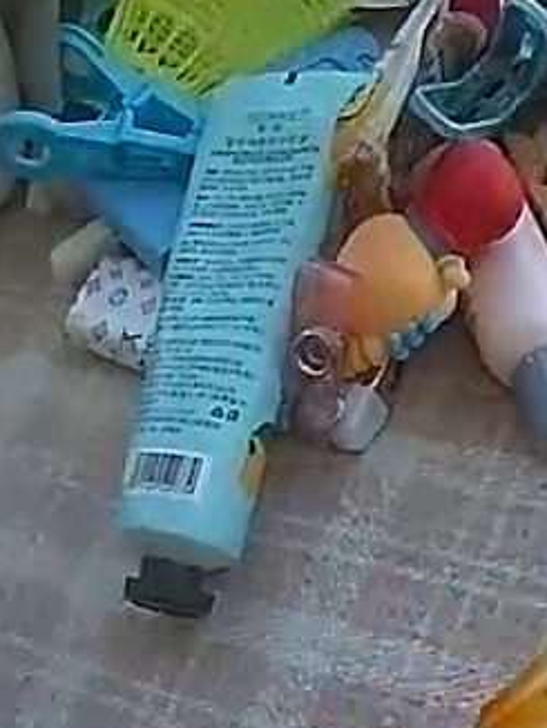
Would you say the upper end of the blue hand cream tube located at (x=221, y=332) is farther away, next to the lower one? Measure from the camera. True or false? True
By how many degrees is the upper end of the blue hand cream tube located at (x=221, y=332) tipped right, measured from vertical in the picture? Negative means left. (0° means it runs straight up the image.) 12
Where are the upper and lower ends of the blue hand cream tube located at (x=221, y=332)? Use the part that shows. (x=289, y=52) and (x=168, y=615)
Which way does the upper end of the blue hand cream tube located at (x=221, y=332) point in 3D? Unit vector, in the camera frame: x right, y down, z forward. [0.17, -0.90, 0.41]
